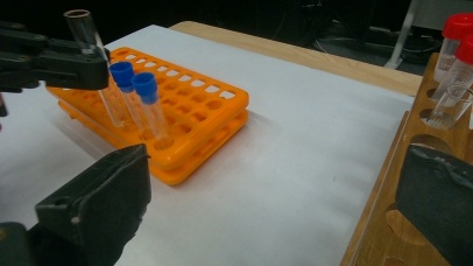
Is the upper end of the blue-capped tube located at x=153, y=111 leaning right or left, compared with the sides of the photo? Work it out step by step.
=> Ends: upper x=140, y=73; lower x=166, y=147
Result: Left.
